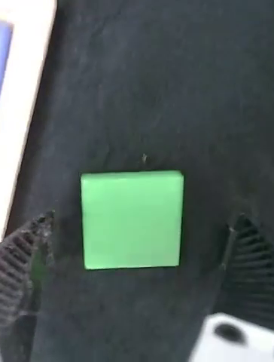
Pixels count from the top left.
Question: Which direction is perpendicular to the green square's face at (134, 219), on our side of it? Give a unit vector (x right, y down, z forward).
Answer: (0.15, 0.27, -0.95)

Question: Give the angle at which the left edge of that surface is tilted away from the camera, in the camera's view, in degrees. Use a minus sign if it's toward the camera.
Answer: -9

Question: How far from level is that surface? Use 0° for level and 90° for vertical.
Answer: 3°

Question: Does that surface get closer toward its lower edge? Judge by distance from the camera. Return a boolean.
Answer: false

